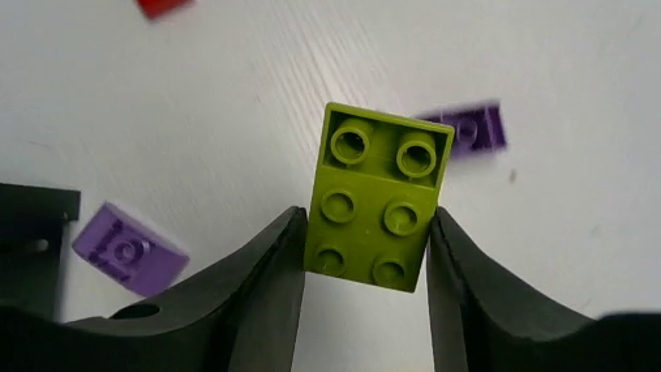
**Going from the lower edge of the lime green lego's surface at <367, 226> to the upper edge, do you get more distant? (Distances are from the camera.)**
Nope.

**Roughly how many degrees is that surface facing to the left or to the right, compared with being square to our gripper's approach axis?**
Left by 4°.

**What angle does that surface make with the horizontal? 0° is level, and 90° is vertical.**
27°.

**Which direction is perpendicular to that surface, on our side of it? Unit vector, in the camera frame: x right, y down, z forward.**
(-0.17, 0.35, -0.92)

